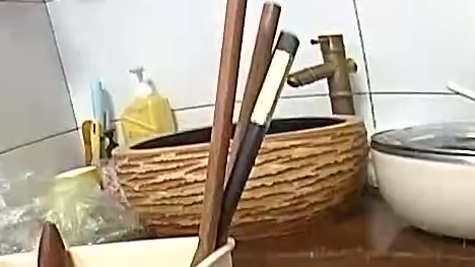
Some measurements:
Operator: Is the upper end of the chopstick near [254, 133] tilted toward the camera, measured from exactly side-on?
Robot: No
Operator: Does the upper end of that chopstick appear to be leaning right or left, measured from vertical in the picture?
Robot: Right
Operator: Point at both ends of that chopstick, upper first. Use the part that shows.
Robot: [291, 33] and [217, 236]
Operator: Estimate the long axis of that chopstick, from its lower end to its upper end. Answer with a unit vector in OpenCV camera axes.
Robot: [0.33, -0.93, 0.15]
